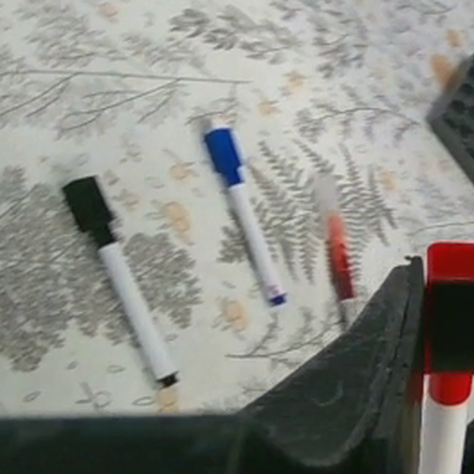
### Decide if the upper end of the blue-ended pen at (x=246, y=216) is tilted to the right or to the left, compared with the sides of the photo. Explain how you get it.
Ends: upper (x=215, y=126); lower (x=277, y=305)
Result: Left.

